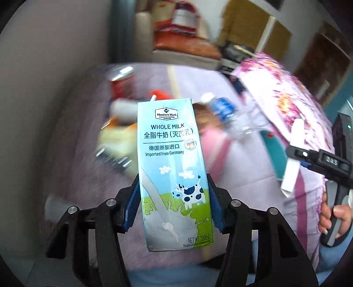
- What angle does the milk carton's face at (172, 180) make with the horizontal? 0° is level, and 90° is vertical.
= 12 deg
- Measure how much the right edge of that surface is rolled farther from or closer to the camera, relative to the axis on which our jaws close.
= farther from the camera by 2 deg
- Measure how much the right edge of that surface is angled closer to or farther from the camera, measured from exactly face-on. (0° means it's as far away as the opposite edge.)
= farther from the camera by 3 deg
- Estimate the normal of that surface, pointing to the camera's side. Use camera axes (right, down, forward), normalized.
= x=0.08, y=-0.36, z=-0.93
